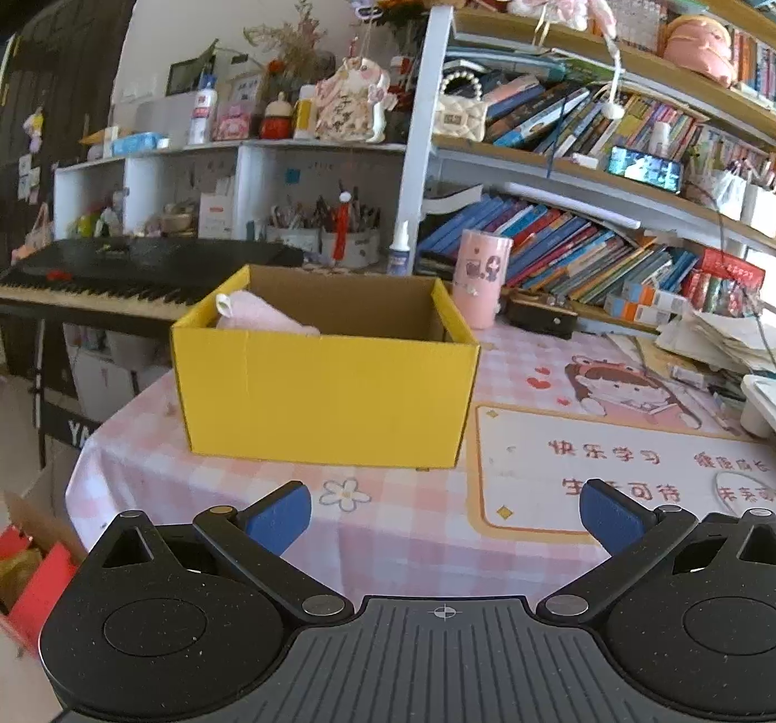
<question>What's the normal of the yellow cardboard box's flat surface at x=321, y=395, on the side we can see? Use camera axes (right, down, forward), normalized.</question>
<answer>x=0.04, y=0.44, z=-0.90</answer>
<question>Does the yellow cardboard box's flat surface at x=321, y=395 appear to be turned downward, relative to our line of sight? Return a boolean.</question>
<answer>True</answer>
